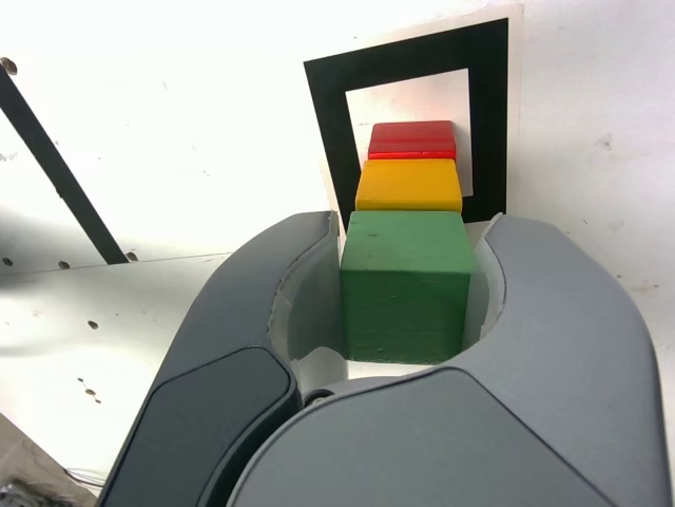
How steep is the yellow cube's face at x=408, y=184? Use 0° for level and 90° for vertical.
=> 87 degrees.
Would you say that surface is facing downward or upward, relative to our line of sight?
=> Up.
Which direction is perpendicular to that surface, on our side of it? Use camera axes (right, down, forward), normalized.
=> x=-0.08, y=-0.84, z=-0.54
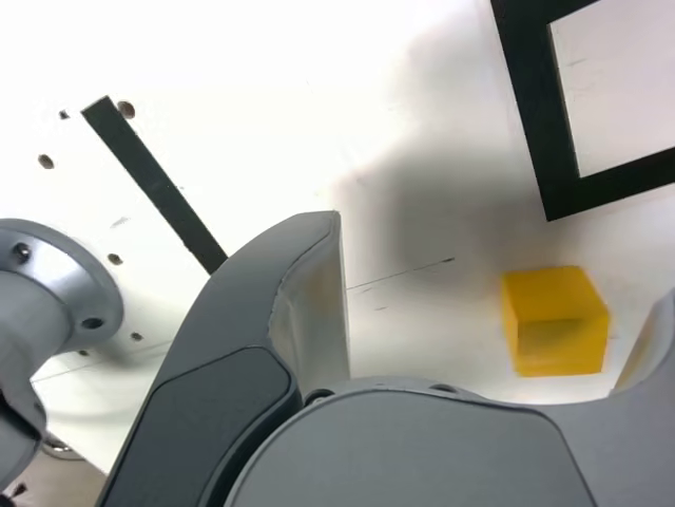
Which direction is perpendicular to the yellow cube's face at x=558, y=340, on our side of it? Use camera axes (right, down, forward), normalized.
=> x=-0.14, y=0.52, z=-0.84
